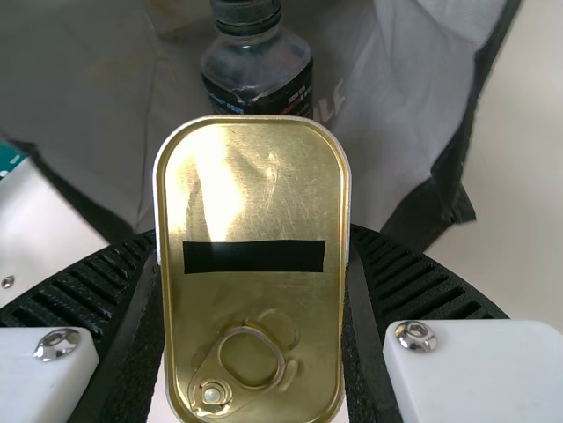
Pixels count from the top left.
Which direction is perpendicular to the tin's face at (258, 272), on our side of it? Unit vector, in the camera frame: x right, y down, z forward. [0.02, 0.05, -1.00]
